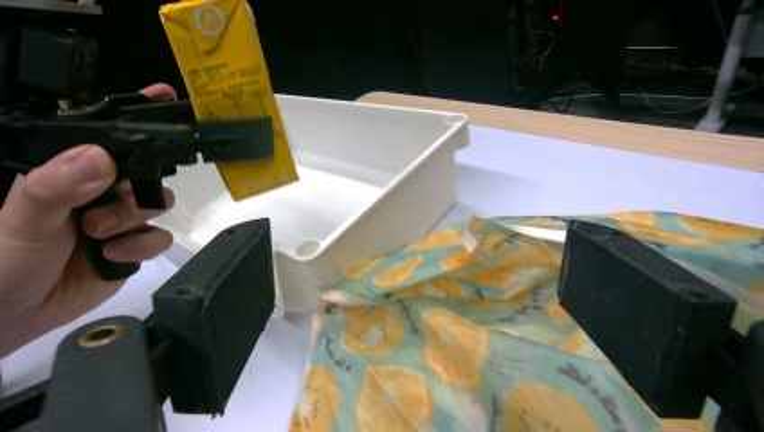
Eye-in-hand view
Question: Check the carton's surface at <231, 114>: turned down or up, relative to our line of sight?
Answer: down

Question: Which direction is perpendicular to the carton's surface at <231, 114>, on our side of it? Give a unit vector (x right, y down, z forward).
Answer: x=0.32, y=0.42, z=-0.85

